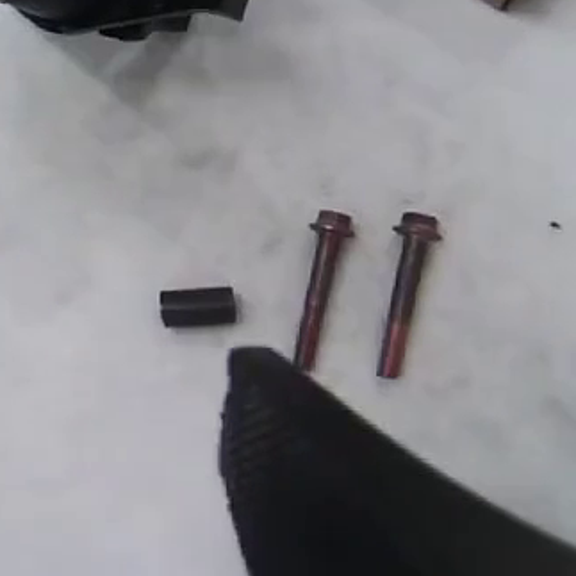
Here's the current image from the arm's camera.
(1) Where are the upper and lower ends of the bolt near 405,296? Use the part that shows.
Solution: 423,214 and 387,379
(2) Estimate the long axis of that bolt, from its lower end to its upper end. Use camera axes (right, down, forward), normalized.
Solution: [0.23, -0.97, -0.01]
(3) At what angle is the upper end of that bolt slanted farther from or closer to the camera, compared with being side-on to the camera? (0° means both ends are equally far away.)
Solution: 1° farther
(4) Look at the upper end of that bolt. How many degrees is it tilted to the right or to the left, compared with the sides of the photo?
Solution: 12° right
